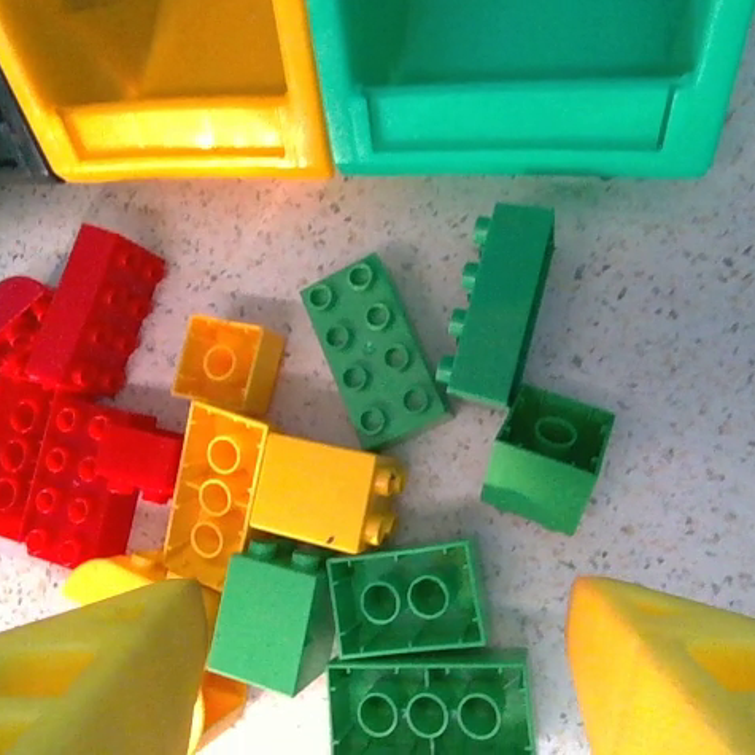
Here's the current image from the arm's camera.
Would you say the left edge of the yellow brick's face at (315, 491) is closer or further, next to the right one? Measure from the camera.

Further

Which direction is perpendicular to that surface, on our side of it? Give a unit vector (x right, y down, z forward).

x=-0.27, y=-0.16, z=-0.95

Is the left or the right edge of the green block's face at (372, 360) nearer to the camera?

The right edge

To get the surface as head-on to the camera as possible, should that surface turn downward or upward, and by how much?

Turn it 10 degrees downward

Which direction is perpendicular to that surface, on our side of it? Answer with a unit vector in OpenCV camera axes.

x=-0.29, y=-0.14, z=-0.95

